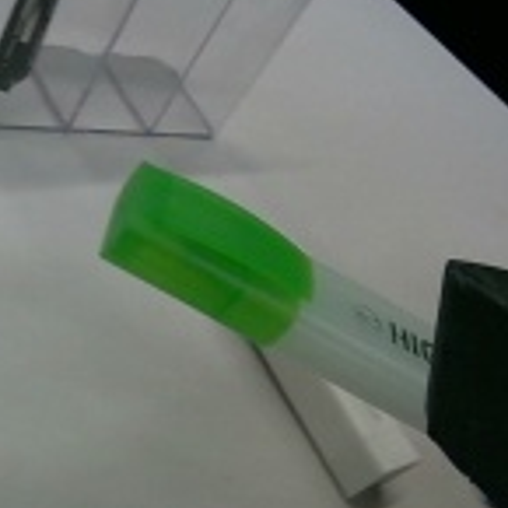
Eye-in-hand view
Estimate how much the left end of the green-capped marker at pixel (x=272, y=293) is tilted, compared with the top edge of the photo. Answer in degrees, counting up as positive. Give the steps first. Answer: Ends: left (x=117, y=202); right (x=443, y=395)
Result: 31
